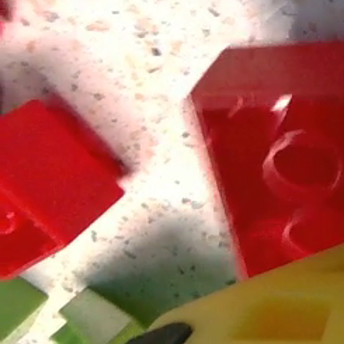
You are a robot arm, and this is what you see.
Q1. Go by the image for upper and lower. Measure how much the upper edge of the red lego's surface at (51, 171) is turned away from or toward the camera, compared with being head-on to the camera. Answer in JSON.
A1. {"direction": "away", "degrees": 19}

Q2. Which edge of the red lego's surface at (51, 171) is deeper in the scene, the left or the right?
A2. the right edge

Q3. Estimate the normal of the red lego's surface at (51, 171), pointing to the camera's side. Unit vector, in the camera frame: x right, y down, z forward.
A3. [0.48, -0.31, -0.82]

